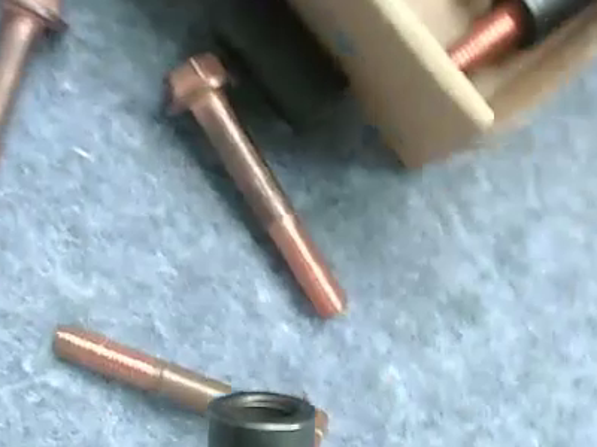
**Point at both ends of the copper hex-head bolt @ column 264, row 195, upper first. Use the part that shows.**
column 182, row 63 and column 338, row 314

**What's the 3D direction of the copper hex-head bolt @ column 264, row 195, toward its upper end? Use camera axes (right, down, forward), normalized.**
x=-0.53, y=-0.85, z=-0.06

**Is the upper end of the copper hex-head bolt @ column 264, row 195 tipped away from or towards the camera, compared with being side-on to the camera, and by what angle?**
0°

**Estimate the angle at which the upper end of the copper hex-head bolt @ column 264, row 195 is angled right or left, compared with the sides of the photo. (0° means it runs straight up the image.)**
Left by 32°

